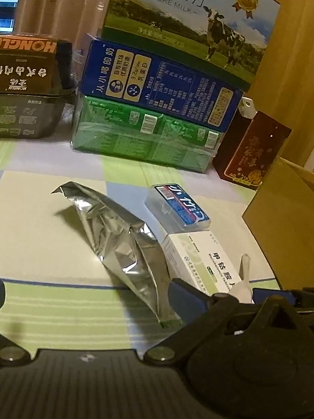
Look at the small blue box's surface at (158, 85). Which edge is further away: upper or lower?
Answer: the lower edge
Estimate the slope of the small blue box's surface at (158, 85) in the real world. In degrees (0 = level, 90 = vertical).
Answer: 89°
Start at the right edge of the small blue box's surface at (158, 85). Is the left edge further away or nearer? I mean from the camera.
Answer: nearer
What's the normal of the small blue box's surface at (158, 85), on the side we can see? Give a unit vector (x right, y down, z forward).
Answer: [0.26, 0.66, -0.70]
